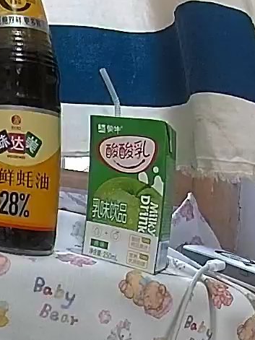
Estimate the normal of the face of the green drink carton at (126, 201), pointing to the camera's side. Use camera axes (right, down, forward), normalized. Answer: [-0.31, -0.10, -0.95]
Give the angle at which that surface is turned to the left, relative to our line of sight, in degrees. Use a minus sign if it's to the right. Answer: 18
